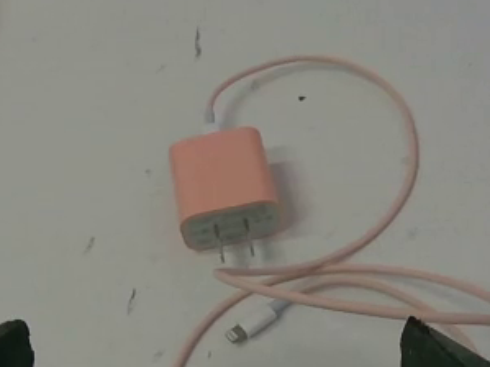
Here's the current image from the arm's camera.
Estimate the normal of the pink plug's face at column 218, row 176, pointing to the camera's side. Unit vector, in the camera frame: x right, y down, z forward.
(-0.14, -0.58, -0.80)
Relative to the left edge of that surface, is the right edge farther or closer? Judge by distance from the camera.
Closer
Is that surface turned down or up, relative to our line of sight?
Up
